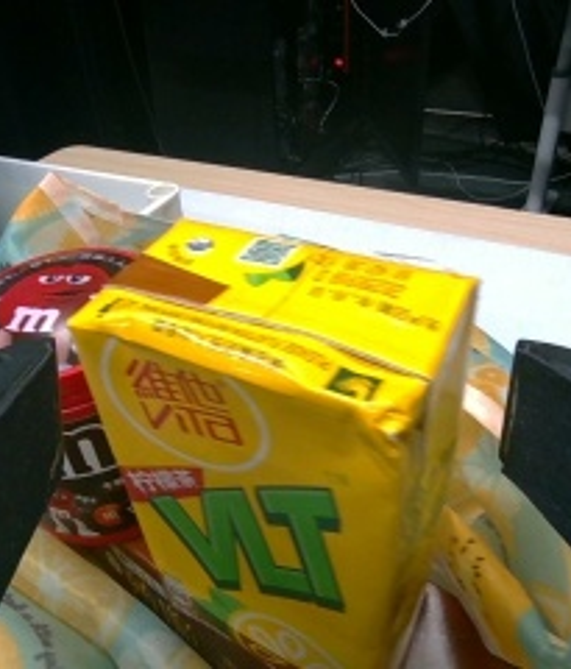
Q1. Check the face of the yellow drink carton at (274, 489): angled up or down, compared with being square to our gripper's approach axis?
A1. Down

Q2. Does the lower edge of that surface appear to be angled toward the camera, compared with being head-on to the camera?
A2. No

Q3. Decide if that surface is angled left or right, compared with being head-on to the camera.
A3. Left

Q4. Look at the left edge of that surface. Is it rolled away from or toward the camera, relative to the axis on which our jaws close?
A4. Away

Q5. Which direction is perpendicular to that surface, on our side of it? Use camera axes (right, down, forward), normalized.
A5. (-0.45, 0.55, -0.70)

